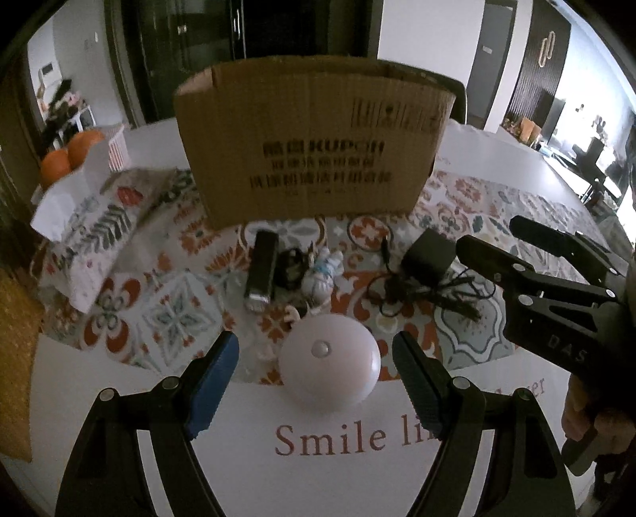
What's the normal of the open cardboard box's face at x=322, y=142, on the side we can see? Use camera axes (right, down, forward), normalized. [0.14, 0.81, -0.57]
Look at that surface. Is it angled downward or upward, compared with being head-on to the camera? down
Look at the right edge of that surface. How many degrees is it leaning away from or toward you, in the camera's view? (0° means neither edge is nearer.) away by 10 degrees
